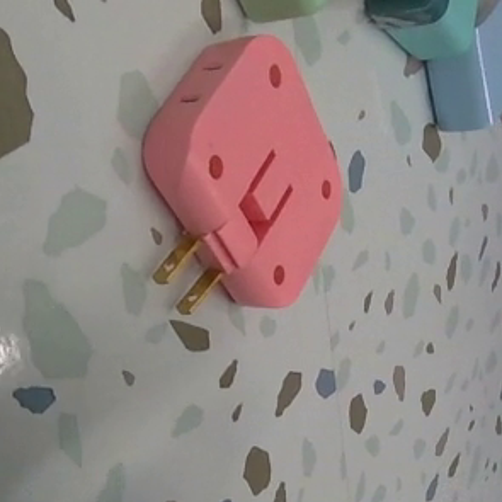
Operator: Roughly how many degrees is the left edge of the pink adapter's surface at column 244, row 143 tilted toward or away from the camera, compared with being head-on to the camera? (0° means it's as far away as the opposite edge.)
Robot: toward by 51 degrees
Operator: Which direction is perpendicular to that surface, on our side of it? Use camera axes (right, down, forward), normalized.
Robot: x=0.78, y=0.03, z=-0.62
